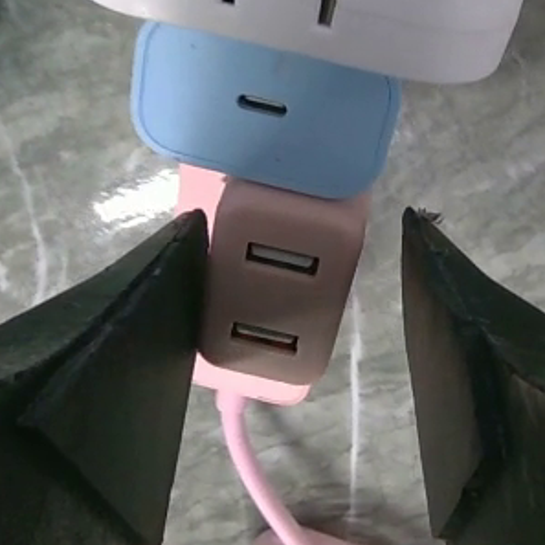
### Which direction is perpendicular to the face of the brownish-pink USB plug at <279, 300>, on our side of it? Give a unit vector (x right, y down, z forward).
(-0.13, 0.56, -0.82)

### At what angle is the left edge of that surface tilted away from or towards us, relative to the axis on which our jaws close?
3° away from us

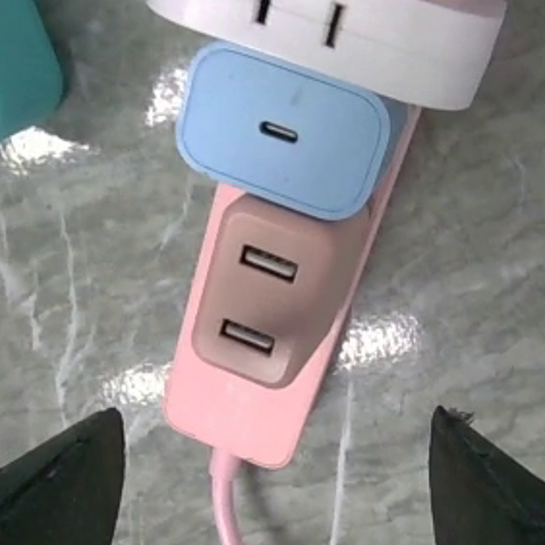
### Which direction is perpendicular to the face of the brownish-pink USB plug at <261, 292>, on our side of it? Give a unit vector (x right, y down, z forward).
(-0.30, 0.29, -0.91)

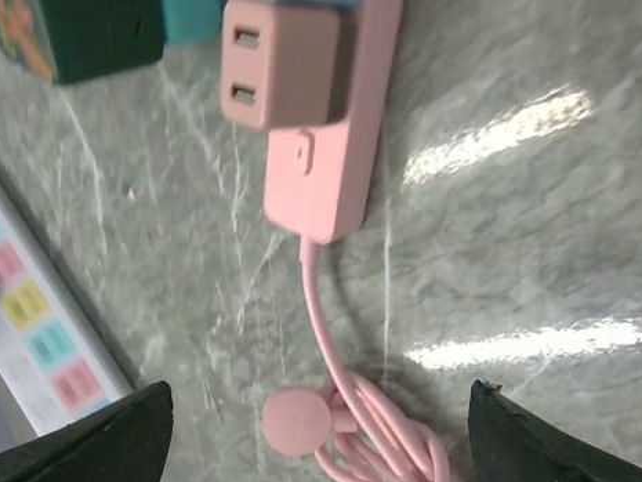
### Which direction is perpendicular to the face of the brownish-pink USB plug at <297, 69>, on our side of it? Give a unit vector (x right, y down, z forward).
(0.71, 0.36, -0.61)

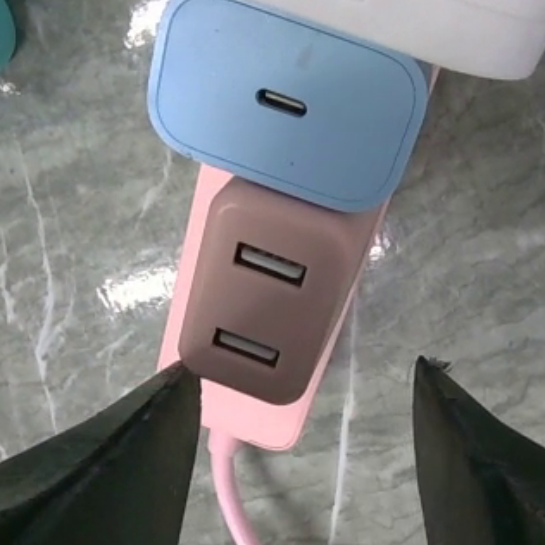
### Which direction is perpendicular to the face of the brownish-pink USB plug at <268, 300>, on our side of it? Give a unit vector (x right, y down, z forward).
(-0.25, 0.43, -0.86)

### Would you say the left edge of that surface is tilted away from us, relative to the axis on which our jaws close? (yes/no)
Yes

